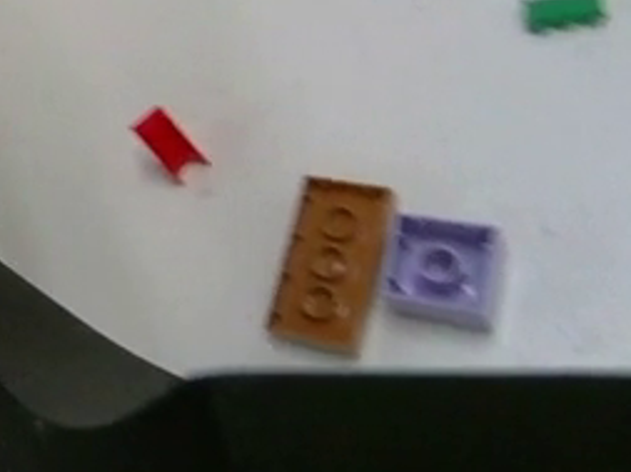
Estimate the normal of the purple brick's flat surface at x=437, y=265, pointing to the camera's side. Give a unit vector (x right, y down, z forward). [-0.22, -0.25, -0.94]
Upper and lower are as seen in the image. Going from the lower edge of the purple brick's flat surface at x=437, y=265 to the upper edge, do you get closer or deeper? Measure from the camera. deeper
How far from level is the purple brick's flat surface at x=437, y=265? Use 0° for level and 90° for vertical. 6 degrees
